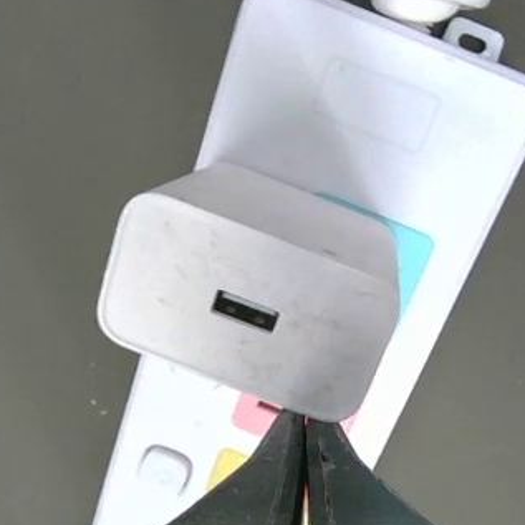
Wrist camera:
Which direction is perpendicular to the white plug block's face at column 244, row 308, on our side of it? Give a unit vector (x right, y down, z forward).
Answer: (-0.17, 0.24, -0.96)
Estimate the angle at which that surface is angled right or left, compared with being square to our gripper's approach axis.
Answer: 6° left.
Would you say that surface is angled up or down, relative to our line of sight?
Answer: Down.
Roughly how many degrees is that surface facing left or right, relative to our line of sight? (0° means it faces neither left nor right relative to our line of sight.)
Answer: 12° left.
